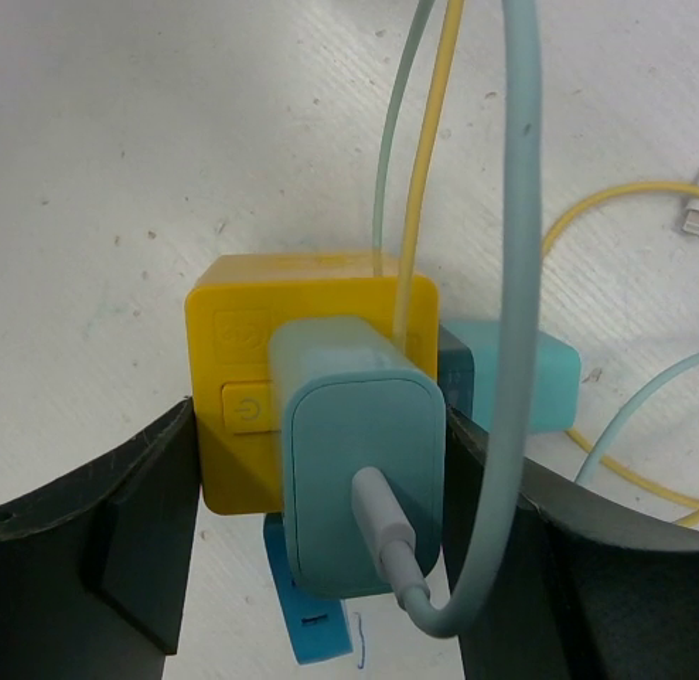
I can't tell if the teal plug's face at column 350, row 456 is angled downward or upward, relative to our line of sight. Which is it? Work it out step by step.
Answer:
Normal (right, down, forward): [0.15, 0.16, -0.98]
Result: down
